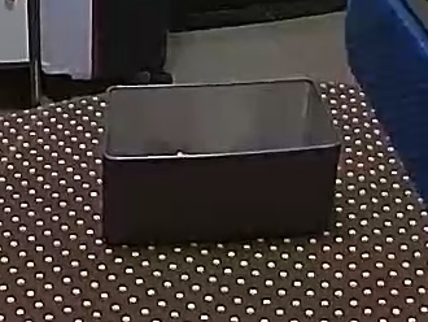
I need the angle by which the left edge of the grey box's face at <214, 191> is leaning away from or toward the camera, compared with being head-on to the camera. 8° toward
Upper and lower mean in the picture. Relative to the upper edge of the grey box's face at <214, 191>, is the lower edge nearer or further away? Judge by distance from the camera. further away
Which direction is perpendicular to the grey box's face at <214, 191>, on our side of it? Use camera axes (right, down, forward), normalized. (0.11, 0.55, -0.83)
